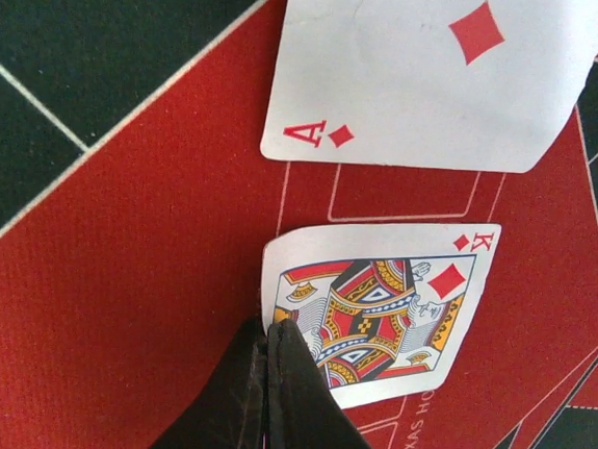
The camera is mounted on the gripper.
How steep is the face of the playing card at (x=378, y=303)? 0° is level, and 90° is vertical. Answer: 1 degree
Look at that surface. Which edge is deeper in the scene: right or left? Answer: The right edge
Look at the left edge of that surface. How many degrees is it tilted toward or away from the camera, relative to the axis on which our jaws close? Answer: 23 degrees toward the camera
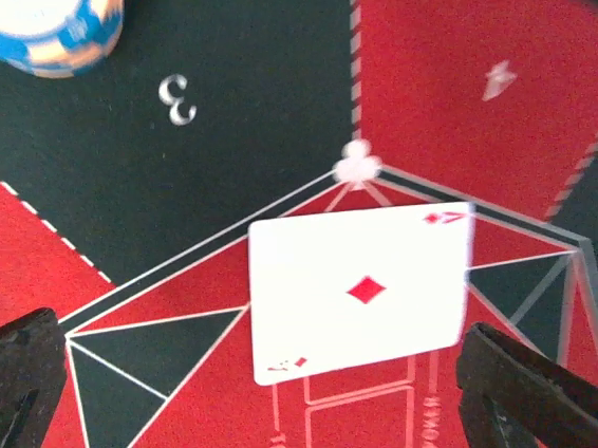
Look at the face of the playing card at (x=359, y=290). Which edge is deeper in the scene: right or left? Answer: The right edge
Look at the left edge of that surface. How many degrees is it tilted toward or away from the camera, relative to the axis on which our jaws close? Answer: 15 degrees toward the camera
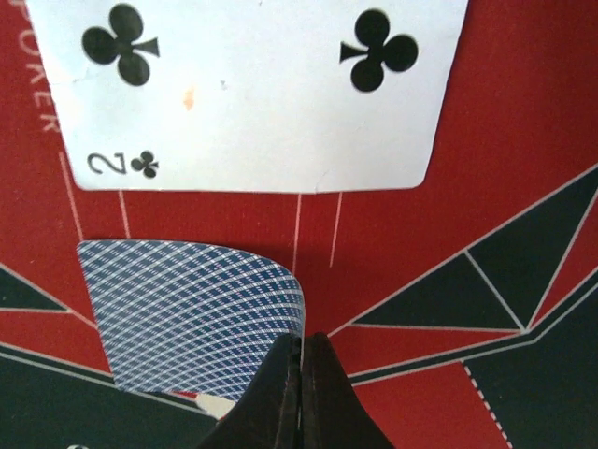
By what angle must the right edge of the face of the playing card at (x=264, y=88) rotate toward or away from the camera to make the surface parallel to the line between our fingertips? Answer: Turn it 1 degree toward the camera
